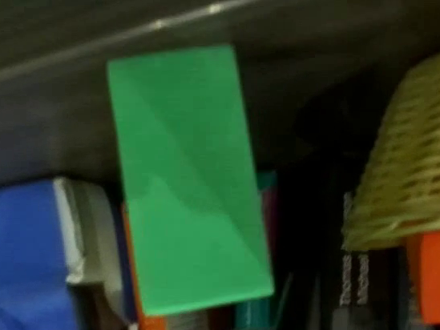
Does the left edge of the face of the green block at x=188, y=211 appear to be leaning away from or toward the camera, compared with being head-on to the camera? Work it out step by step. Normal (right, down, forward): [-0.15, -0.20, -0.97]
Result: Away.
